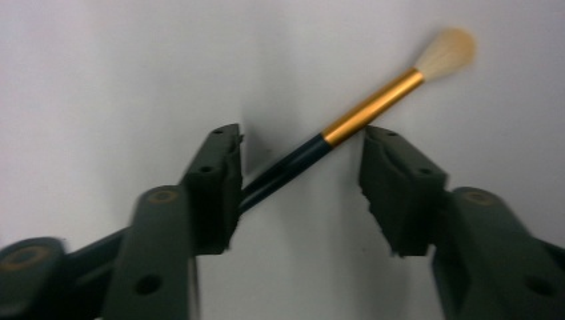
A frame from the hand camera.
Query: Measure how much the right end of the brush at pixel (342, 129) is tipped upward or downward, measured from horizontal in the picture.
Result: up by 36 deg
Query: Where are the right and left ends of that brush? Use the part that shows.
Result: (472, 36) and (236, 205)
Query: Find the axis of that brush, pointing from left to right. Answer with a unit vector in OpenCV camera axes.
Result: x=0.79, y=-0.58, z=-0.21
